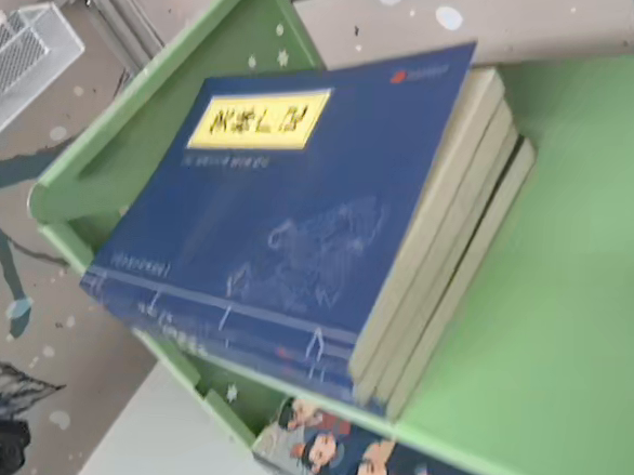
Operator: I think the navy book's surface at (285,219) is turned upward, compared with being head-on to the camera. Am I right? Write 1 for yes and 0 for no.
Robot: 1
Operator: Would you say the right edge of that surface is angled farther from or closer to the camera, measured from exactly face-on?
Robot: closer
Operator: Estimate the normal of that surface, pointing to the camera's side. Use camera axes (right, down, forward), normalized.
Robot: [-0.57, -0.52, -0.63]
